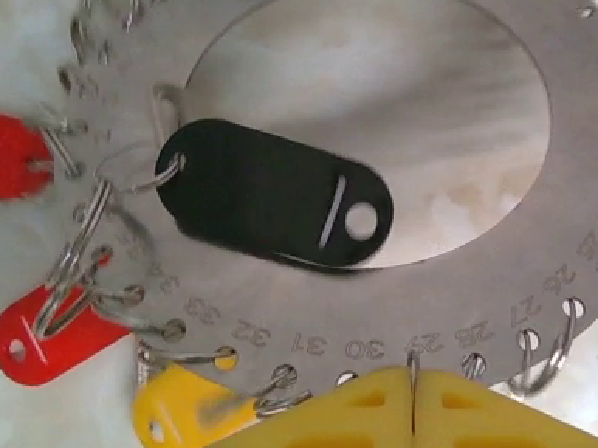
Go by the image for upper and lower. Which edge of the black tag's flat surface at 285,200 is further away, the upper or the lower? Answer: Upper.
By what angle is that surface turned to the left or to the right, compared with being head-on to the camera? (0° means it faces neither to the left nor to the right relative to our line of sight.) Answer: 6° right.
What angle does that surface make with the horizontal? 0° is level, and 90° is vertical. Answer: 19°.
